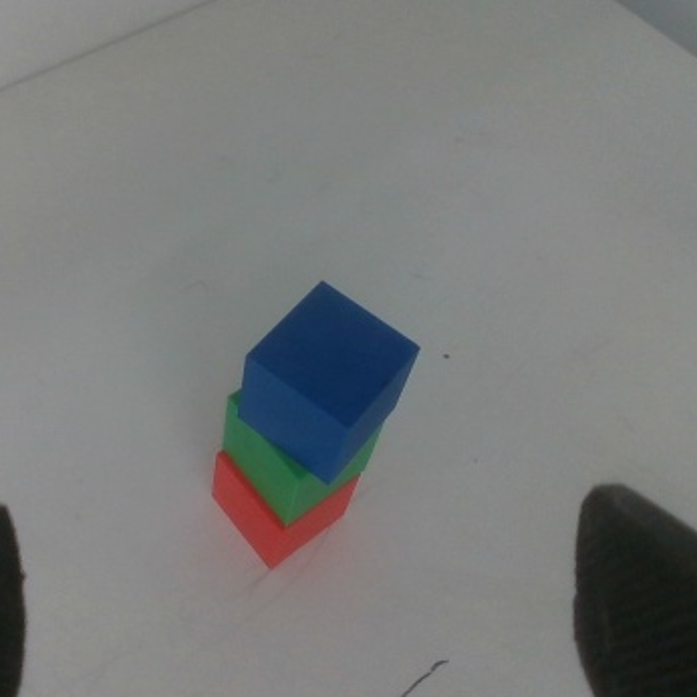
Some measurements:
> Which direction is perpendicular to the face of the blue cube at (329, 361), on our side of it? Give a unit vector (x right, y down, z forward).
x=0.13, y=-0.55, z=-0.83
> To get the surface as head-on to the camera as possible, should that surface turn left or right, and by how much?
Turn it 8 degrees left
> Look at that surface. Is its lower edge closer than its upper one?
Yes
